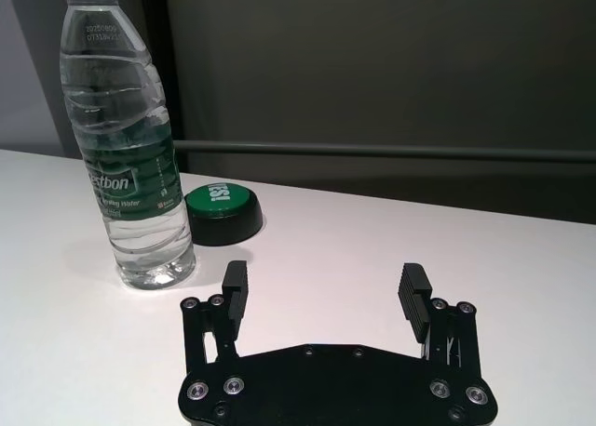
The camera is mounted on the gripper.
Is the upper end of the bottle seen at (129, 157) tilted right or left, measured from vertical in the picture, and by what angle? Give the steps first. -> Ends: upper (87, 0); lower (164, 286)
Result: 15° left
